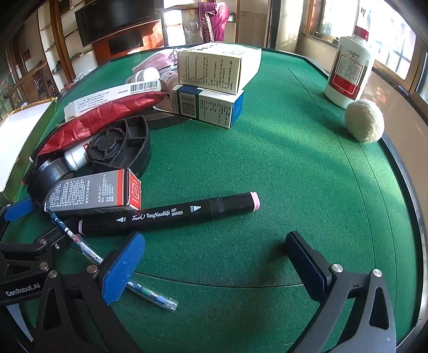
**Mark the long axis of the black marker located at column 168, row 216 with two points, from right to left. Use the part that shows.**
column 259, row 200 and column 78, row 226

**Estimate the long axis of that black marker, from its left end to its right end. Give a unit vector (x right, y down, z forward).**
x=0.98, y=-0.15, z=0.12

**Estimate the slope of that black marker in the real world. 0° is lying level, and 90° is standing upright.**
1°

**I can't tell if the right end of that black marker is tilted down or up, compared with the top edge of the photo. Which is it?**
up

